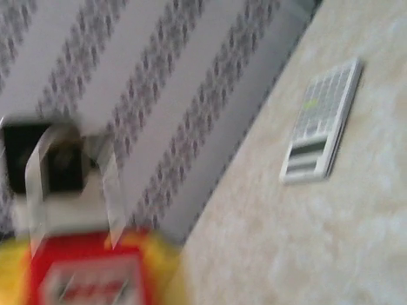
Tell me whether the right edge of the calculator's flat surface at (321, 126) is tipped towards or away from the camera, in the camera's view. towards
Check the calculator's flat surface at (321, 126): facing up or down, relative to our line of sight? up
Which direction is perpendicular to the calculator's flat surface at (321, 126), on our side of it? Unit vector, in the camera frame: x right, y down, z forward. [-0.80, -0.44, -0.40]
